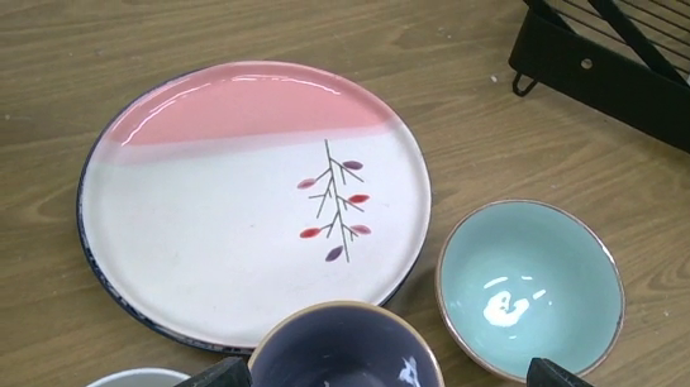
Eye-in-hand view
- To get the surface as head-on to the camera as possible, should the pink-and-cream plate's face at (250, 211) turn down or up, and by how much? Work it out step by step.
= Normal (right, down, forward): [0.04, -0.57, -0.82]
Result: turn it down by 33 deg
